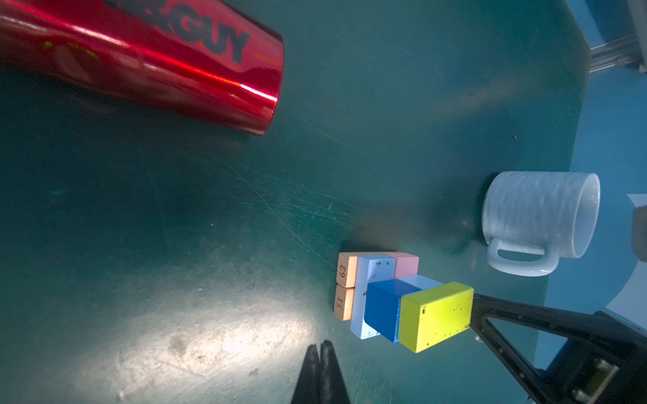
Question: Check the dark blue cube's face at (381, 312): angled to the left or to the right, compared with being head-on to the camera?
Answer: Left

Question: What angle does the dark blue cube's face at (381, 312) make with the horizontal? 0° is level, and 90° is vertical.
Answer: 88 degrees

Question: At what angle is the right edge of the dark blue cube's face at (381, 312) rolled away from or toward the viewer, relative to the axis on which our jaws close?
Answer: 62 degrees toward

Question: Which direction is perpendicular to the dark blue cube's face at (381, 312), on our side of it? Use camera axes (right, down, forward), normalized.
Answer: [-0.86, -0.10, -0.49]

